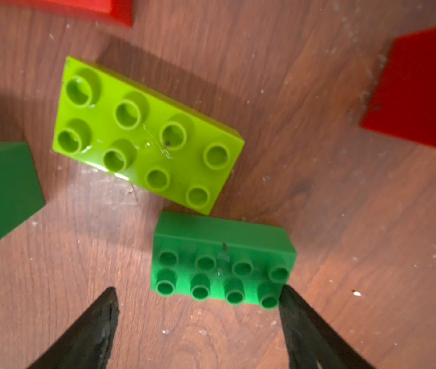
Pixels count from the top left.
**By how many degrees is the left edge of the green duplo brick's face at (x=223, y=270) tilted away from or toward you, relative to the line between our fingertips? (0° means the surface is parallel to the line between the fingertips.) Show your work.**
Normal (right, down, forward): [0.05, 0.37, -0.93]
Line between the fingertips: [1.00, 0.01, 0.08]
Result: away by 1 deg

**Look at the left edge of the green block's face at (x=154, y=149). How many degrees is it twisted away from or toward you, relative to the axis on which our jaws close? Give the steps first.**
Normal (right, down, forward): [0.06, 0.39, -0.92]
Line between the fingertips: [1.00, 0.01, 0.08]
Result: away by 1 deg

